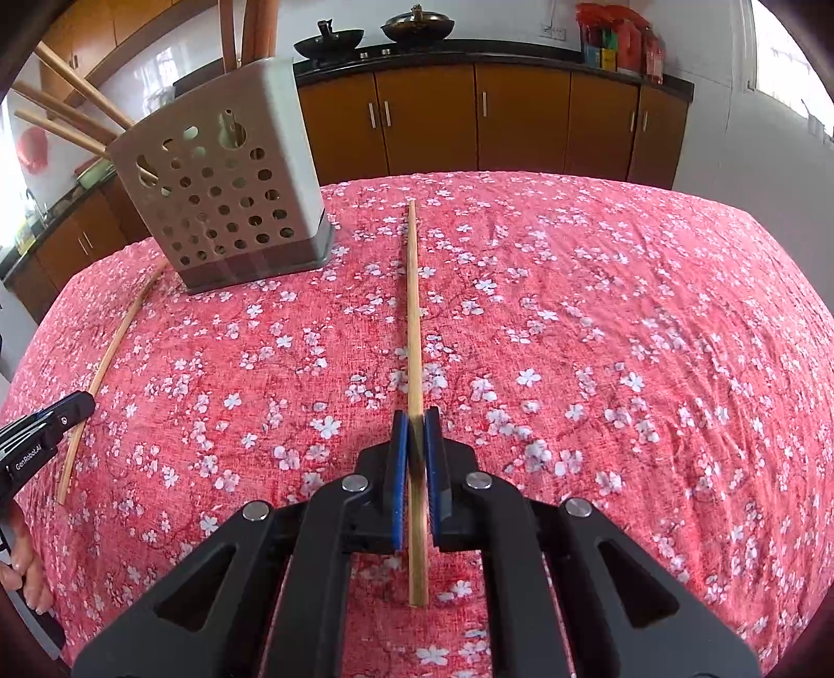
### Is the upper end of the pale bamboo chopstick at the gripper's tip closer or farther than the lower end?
Farther

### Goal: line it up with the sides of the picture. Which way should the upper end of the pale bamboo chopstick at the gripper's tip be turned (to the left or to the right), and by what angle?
Turn it right by 1 degree

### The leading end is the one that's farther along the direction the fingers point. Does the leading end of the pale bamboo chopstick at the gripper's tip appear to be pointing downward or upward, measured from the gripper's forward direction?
Up

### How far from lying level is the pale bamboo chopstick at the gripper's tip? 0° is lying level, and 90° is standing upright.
0 degrees

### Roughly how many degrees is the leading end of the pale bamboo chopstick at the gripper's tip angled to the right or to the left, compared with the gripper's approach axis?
Left by 2 degrees

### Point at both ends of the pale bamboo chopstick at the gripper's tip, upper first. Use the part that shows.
(411, 198) and (420, 606)

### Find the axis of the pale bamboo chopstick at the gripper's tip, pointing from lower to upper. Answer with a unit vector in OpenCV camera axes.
(-0.02, -0.77, 0.64)

